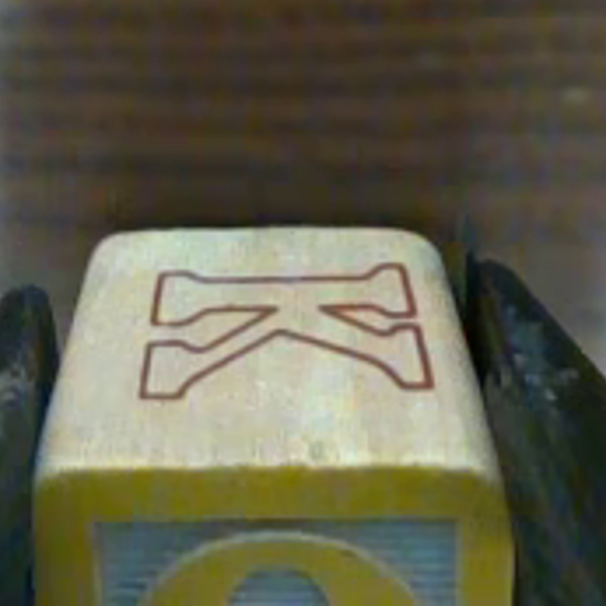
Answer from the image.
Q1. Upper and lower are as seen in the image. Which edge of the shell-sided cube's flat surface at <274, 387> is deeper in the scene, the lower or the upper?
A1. upper

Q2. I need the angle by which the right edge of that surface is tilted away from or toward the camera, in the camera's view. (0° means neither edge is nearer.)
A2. toward by 2 degrees

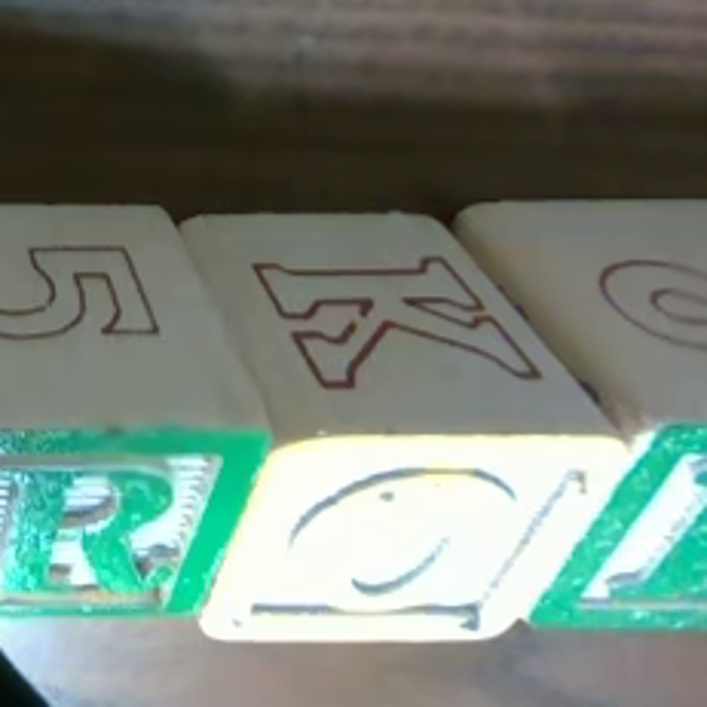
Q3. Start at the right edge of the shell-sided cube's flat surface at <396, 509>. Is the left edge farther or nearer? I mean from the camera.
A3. nearer

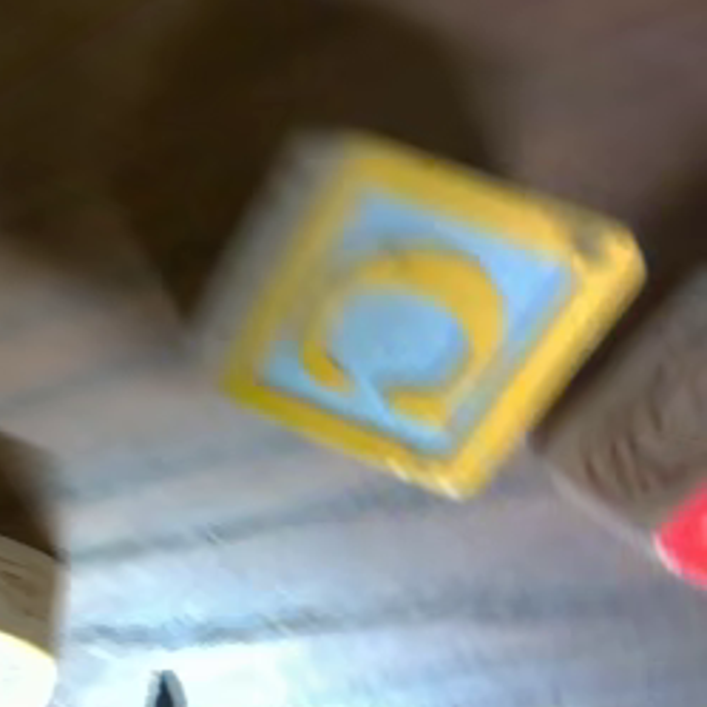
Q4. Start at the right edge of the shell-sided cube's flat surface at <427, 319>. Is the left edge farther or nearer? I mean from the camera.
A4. nearer

